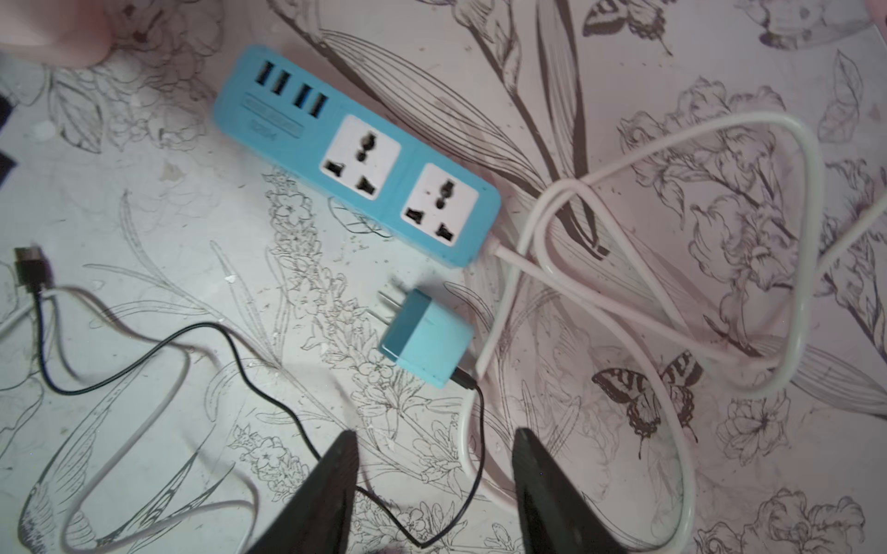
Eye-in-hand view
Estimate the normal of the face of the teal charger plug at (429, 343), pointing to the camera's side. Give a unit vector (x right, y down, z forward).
x=0.14, y=0.03, z=-0.99

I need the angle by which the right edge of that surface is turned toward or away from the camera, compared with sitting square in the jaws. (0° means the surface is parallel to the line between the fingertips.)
7° away

